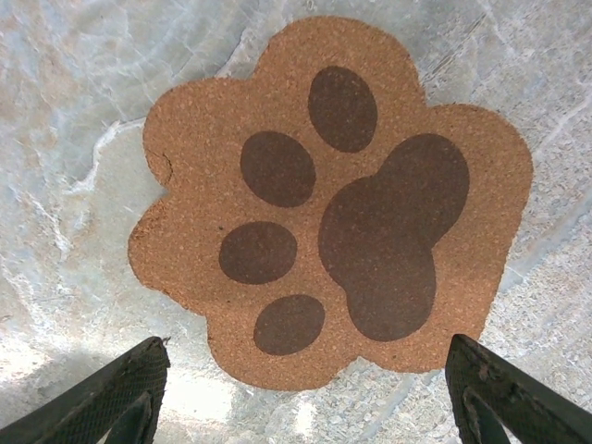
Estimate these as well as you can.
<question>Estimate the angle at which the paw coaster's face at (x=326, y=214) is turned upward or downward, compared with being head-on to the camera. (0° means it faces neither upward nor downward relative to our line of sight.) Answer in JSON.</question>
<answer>{"direction": "down", "degrees": 11}</answer>
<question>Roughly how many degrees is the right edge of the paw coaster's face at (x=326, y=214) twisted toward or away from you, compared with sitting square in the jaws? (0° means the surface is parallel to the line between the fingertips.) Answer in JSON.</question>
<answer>{"direction": "away", "degrees": 5}</answer>
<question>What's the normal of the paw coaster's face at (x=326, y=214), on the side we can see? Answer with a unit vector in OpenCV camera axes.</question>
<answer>(0.06, 0.21, -0.98)</answer>
